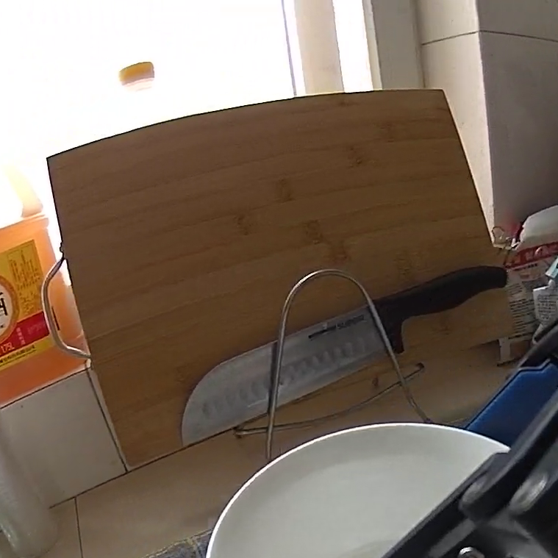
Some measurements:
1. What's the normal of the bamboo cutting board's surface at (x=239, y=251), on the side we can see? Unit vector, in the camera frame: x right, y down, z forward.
x=0.23, y=-0.21, z=-0.95
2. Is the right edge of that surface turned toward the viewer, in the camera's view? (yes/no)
no
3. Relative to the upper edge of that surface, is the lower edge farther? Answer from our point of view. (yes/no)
no
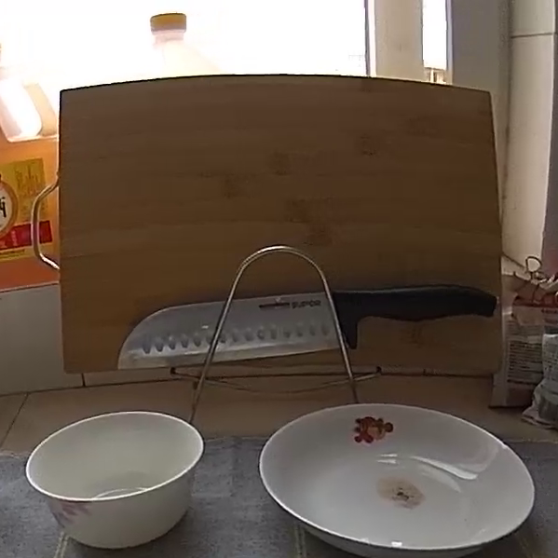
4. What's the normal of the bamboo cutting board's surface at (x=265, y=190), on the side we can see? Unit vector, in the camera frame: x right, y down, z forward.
x=0.04, y=-0.12, z=-0.99
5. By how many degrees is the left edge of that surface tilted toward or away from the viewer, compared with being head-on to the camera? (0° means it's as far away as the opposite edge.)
1 deg toward
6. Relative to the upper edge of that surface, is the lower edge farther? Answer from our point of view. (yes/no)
no
